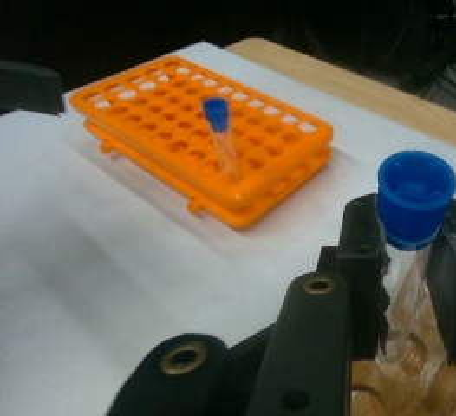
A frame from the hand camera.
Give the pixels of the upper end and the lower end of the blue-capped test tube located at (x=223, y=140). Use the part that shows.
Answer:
(x=213, y=97) and (x=232, y=181)
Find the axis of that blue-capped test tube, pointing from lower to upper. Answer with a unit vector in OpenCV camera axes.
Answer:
x=-0.17, y=-0.66, z=-0.73
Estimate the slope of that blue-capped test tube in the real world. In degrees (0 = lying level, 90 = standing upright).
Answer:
86 degrees.
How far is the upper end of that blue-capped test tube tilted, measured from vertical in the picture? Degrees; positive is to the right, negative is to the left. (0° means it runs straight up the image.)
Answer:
-13
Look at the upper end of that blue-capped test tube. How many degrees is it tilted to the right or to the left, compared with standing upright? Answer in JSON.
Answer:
{"direction": "right", "degrees": 2}
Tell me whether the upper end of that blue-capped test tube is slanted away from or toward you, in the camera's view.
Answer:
Toward.
